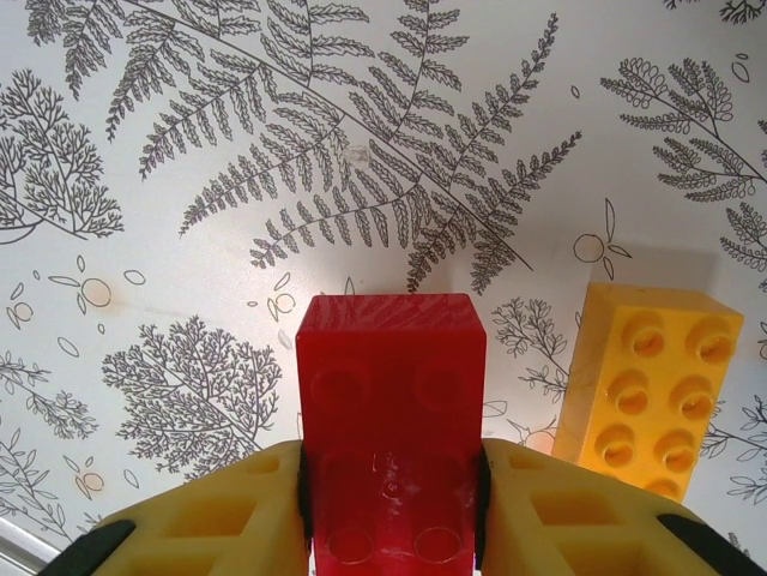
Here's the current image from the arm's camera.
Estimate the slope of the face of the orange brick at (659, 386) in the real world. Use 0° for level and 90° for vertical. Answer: 2°
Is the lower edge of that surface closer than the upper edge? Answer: No
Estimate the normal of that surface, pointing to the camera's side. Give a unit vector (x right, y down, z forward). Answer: x=-0.08, y=0.28, z=-0.96
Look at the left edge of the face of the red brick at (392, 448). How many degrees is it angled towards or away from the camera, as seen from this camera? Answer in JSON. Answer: {"direction": "none", "degrees": 0}
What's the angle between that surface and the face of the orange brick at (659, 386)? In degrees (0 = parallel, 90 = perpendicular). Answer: 6°
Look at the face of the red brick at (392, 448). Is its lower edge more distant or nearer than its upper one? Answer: More distant
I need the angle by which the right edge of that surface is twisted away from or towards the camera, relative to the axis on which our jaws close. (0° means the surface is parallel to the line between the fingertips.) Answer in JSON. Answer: {"direction": "none", "degrees": 0}
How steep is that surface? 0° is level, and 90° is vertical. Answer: 6°
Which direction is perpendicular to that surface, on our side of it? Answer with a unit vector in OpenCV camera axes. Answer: x=-0.01, y=0.21, z=-0.98
